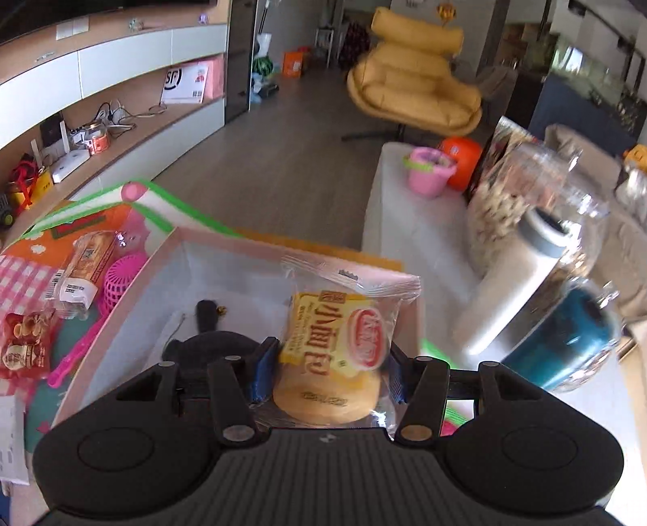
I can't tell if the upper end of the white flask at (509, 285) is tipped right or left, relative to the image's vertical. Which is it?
Right
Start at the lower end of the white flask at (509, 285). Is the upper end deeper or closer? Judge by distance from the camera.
Closer
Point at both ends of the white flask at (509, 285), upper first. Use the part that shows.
(554, 218) and (457, 349)
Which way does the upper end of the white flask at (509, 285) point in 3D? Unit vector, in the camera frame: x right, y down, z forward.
x=0.13, y=-0.72, z=-0.69
